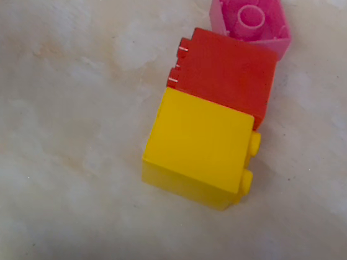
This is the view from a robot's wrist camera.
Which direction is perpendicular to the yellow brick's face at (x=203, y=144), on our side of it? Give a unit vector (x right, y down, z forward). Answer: [0.07, -0.34, -0.94]
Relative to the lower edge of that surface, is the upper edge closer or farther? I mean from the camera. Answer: farther
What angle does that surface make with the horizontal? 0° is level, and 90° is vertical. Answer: 1°
